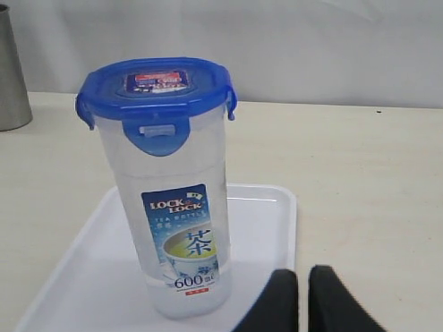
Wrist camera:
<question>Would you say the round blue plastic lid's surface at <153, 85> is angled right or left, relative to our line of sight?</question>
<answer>Left</answer>
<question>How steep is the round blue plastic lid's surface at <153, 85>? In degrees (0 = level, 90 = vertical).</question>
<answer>1°</answer>
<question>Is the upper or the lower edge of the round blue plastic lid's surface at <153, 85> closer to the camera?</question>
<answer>Lower</answer>
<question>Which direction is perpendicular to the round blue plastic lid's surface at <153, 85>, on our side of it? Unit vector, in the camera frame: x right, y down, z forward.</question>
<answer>x=-0.07, y=-0.86, z=-0.50</answer>
